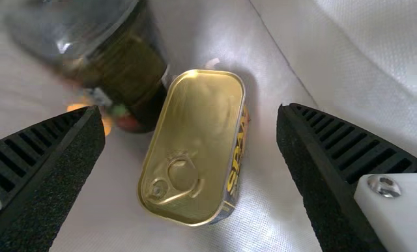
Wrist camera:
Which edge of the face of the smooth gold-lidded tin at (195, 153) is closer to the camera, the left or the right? Right
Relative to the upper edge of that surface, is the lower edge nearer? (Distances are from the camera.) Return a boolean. True
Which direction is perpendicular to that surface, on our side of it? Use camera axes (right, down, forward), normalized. [-0.12, -0.35, -0.93]
